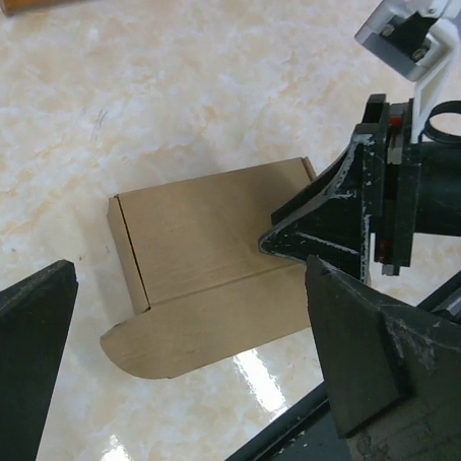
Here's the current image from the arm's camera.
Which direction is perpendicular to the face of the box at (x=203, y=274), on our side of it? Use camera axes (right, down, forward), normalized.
[0.33, -0.31, -0.89]
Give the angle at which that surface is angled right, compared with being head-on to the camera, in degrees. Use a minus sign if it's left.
16
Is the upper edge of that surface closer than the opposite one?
No.
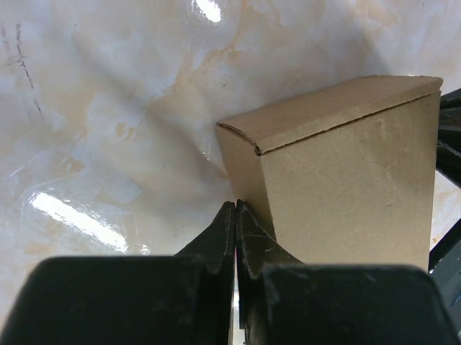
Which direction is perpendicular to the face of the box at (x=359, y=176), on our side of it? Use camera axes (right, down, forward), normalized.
[0.32, 0.31, -0.90]
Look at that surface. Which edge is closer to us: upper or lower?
Upper.
